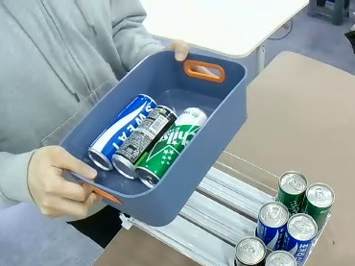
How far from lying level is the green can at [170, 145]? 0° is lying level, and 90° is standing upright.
5°

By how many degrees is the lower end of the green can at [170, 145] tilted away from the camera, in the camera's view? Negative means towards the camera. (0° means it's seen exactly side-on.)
-22

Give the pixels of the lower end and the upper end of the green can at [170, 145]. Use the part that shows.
[141, 181] and [200, 109]

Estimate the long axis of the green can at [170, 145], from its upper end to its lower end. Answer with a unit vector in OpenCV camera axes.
[-0.59, 0.70, -0.41]

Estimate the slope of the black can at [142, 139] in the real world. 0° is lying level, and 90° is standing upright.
4°

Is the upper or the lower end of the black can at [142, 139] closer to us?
Lower

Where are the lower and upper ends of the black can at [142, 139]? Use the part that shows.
[116, 170] and [170, 108]

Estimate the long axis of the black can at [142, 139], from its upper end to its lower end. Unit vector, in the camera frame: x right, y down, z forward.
[-0.59, 0.68, -0.43]

